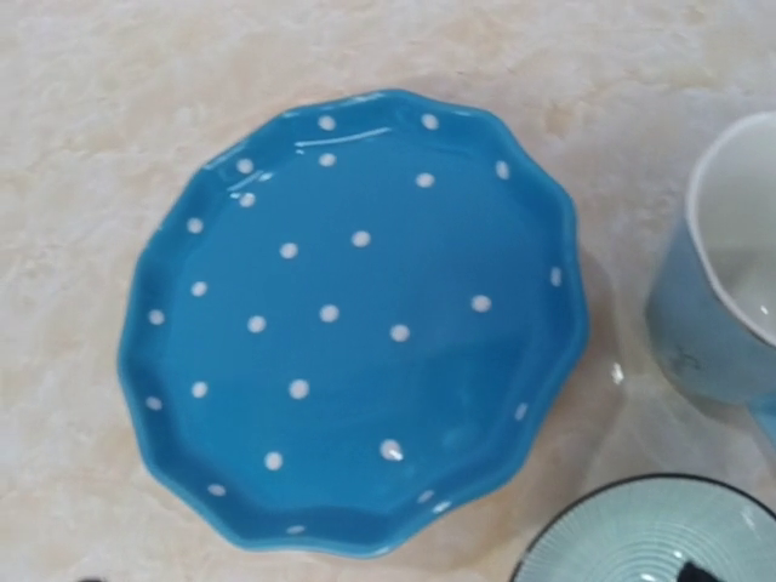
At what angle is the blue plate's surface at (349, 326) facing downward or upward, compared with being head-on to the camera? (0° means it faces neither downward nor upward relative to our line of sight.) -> up by 21°
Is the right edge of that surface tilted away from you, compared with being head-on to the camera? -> no
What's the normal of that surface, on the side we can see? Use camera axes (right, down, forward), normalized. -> x=-0.30, y=-0.38, z=-0.87
